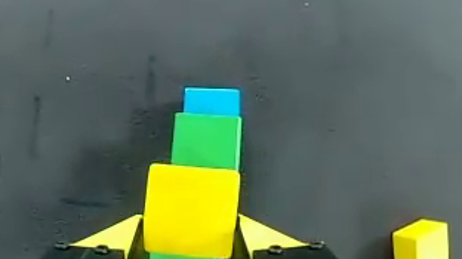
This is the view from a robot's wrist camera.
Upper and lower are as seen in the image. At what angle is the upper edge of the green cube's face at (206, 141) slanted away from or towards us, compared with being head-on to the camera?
4° away from us.
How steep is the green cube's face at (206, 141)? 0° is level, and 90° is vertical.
0°.
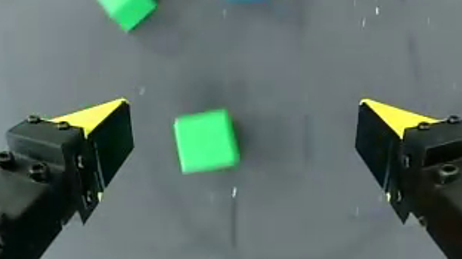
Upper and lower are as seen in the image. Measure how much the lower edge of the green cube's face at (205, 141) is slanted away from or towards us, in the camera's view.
3° towards us.
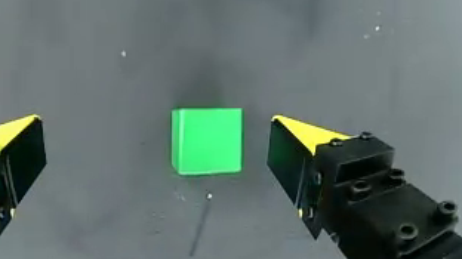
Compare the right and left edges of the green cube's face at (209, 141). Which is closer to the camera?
The left edge.
